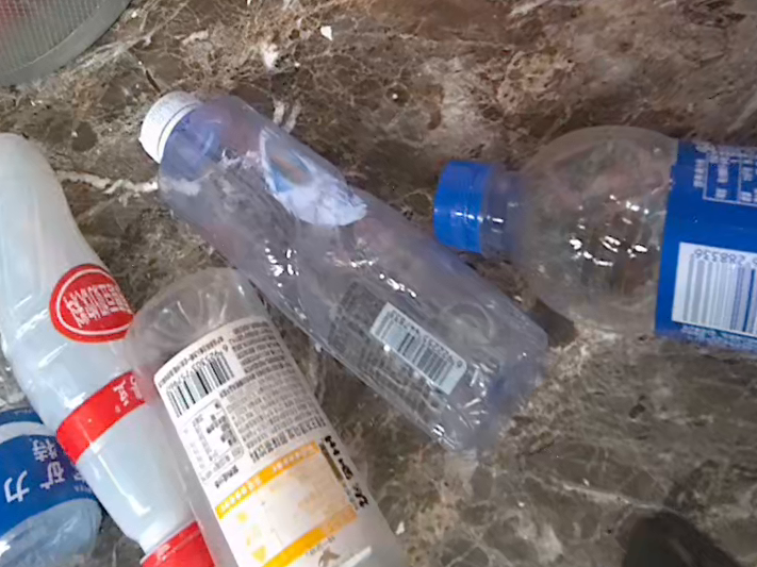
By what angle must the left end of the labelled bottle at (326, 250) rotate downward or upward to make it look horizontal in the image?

turn it 39 degrees down

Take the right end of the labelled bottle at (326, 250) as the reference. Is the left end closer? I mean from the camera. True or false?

false

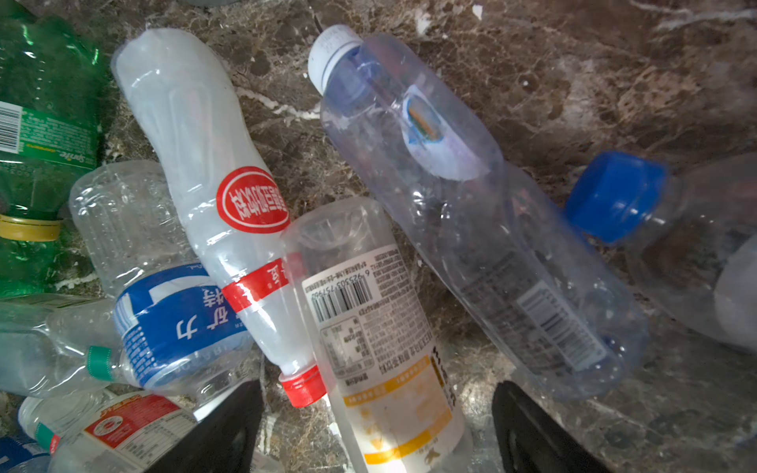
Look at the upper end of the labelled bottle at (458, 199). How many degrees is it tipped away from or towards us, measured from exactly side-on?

15 degrees away

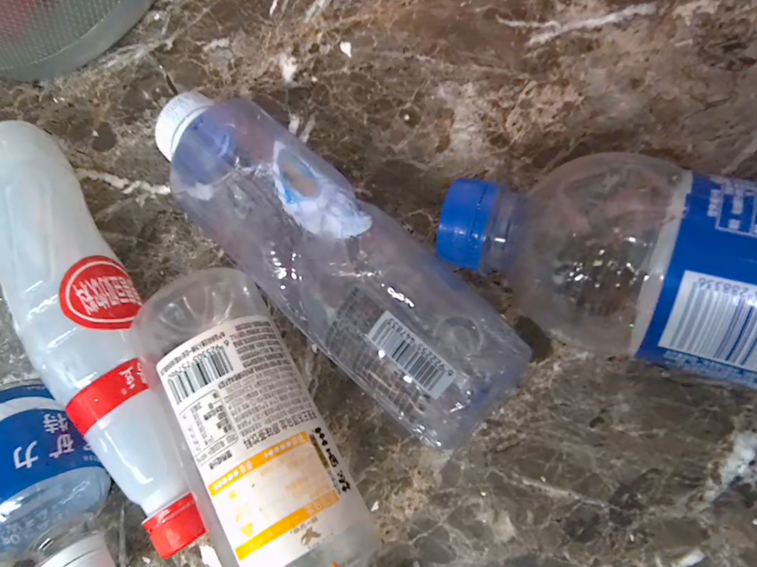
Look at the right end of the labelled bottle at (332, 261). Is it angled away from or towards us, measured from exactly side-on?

towards

